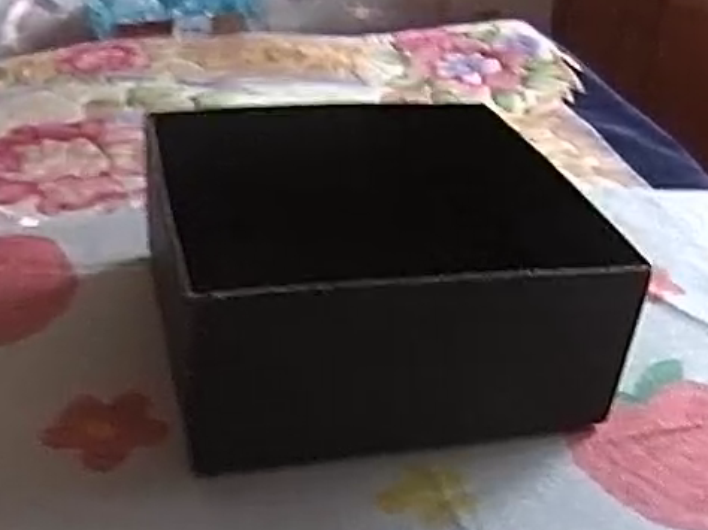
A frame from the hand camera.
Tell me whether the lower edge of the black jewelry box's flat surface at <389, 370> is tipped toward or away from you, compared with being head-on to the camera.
Away

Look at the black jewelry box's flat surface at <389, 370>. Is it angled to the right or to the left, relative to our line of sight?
Right

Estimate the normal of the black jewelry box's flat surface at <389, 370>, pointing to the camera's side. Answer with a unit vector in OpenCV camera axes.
[0.27, 0.50, -0.82]

